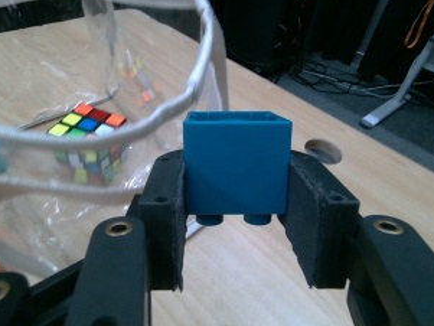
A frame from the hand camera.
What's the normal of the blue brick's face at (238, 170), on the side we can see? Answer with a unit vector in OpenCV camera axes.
(0.04, 0.26, -0.96)

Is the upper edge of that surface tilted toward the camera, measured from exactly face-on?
yes

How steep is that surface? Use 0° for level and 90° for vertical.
61 degrees

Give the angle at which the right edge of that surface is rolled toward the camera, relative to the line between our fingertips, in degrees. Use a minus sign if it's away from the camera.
0

